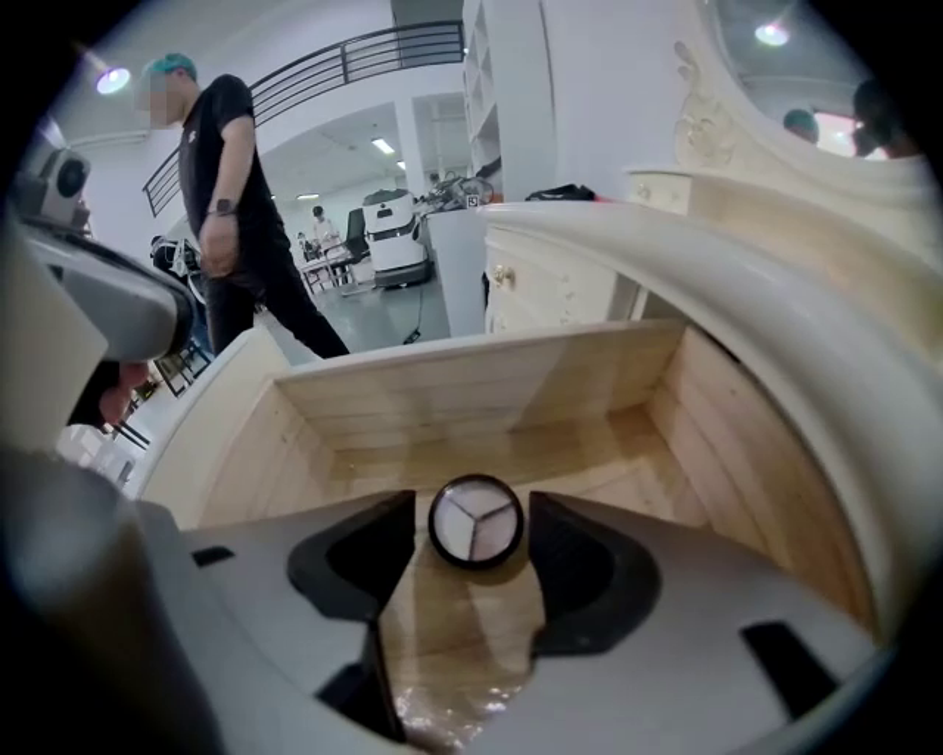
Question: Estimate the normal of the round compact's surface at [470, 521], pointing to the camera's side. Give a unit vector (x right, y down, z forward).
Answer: (0.04, -0.50, -0.86)

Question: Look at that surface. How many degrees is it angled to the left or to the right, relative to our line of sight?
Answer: 2° to the right

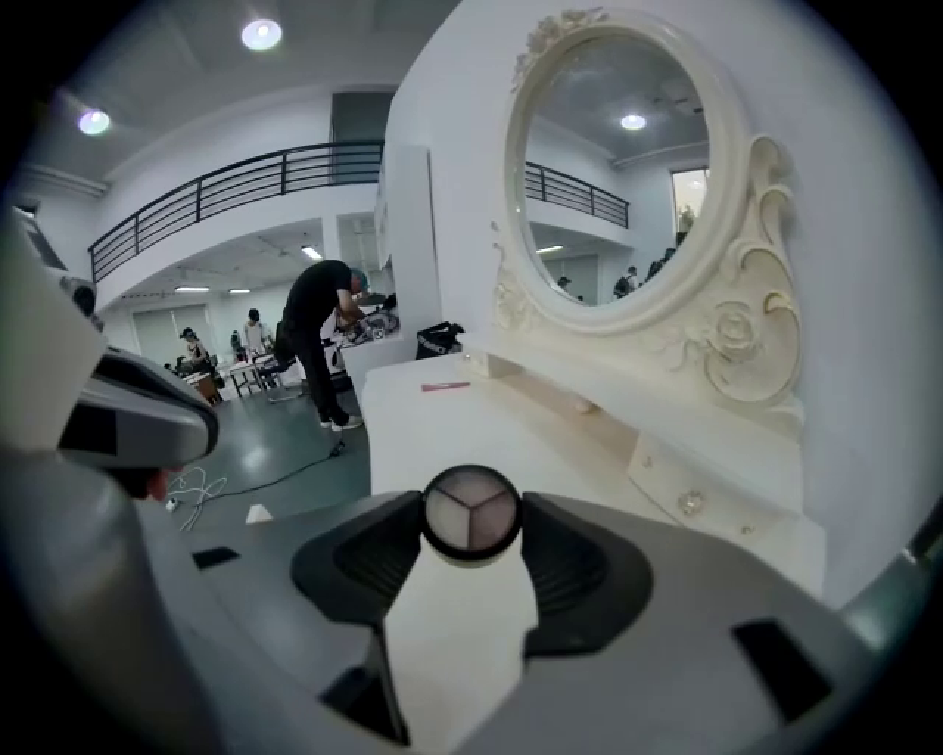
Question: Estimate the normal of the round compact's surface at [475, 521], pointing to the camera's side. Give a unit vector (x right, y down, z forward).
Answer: (0.16, -0.65, -0.75)

